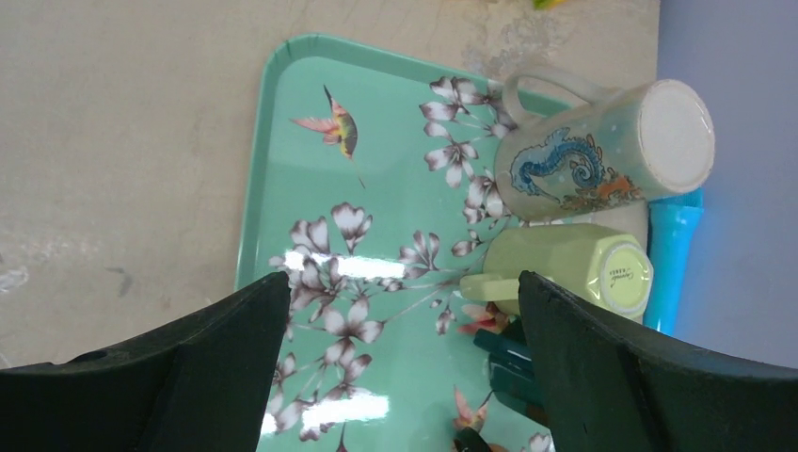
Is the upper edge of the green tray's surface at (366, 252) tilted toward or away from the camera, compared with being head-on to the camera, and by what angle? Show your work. Normal (right, down, forward): x=0.33, y=-0.06, z=-0.94
Result: 0°
